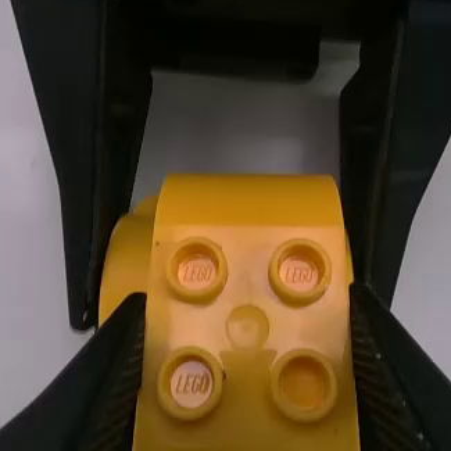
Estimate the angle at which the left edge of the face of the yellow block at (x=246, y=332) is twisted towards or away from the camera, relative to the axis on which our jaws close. 0°
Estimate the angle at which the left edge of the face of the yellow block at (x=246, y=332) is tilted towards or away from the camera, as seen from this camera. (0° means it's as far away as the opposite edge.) 0°
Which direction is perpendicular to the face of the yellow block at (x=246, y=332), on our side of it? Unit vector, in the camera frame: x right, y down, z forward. (-0.04, -0.28, -0.96)
